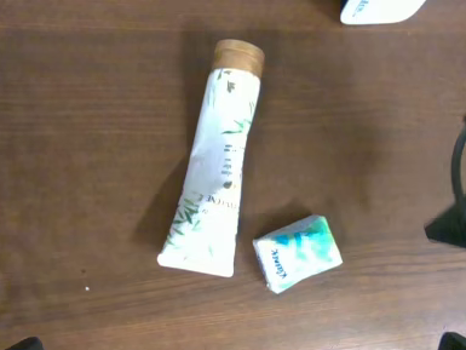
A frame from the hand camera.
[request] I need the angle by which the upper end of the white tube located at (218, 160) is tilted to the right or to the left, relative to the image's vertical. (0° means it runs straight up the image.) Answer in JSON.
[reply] {"direction": "right", "degrees": 11}
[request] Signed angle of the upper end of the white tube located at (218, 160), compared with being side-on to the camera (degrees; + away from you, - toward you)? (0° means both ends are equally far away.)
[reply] 7
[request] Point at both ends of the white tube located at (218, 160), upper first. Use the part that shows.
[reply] (241, 41) and (197, 272)
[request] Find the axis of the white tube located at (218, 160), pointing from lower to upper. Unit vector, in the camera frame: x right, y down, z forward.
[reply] x=0.19, y=-0.98, z=0.09
